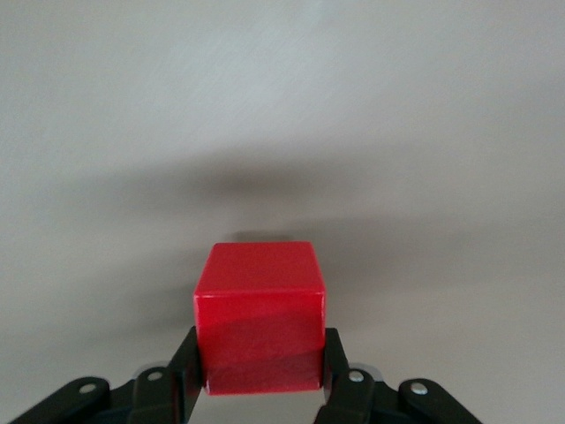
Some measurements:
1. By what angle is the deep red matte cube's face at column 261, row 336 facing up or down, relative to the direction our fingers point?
9 deg down
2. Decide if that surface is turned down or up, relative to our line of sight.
Down
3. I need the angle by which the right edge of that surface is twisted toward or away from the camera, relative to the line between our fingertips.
2 deg away
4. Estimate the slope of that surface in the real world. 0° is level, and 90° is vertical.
3 deg
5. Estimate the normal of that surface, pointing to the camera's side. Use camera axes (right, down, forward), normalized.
x=0.04, y=0.23, z=-0.97
